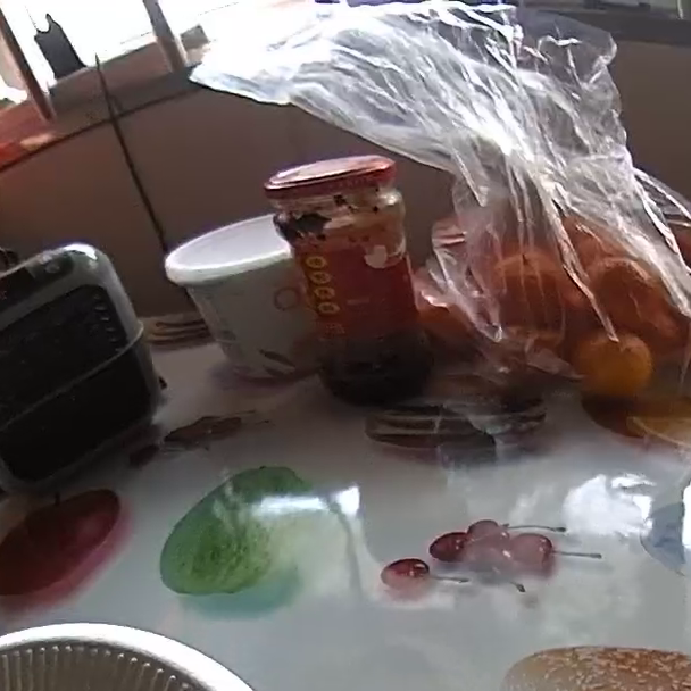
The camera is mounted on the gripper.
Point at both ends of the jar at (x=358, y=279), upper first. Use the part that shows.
(x=331, y=159) and (x=382, y=403)
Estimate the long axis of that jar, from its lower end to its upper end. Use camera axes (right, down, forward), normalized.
(-0.18, -0.90, -0.39)
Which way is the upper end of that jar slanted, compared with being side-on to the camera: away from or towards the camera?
Towards.
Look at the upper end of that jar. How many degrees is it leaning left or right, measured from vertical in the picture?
12 degrees left.
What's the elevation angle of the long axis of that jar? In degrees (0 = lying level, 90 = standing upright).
87 degrees.
